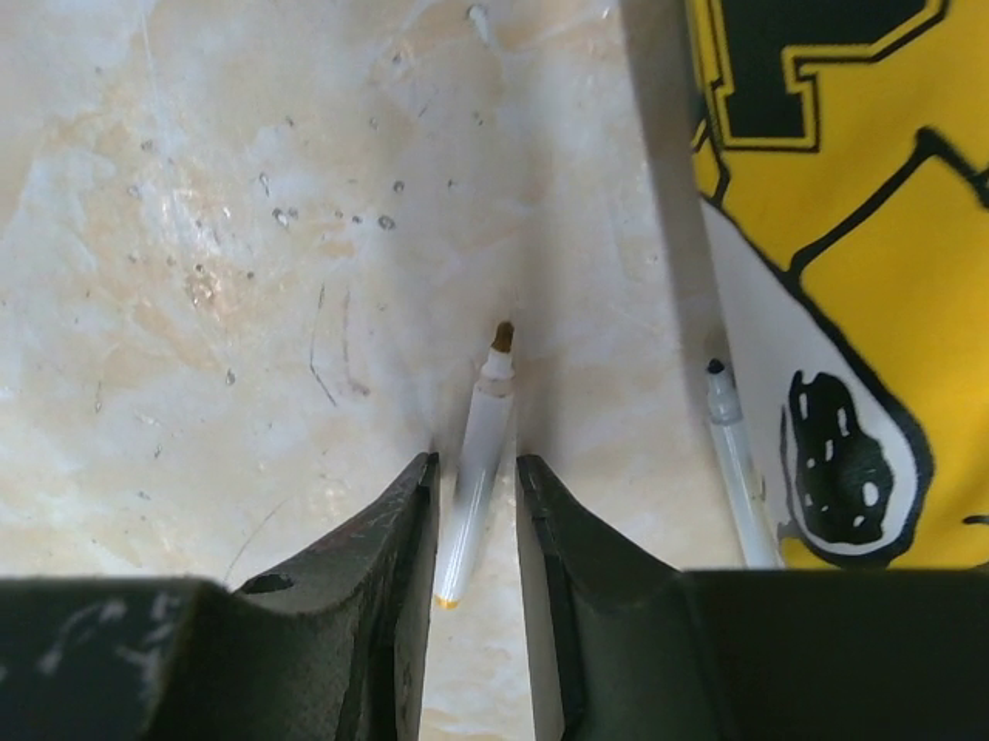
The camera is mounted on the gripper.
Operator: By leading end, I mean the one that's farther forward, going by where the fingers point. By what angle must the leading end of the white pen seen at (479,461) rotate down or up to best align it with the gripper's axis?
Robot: Turn it down by 72 deg.
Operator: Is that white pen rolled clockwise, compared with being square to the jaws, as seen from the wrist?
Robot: Yes.
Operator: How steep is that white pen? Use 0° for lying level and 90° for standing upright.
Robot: 1 deg.
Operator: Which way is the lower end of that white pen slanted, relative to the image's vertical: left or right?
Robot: Left.
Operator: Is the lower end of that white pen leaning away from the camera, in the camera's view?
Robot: Yes.
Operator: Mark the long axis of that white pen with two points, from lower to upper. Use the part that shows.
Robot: (447,608) and (510,322)
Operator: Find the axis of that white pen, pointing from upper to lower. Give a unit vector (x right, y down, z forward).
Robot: (-0.18, 0.84, 0.51)
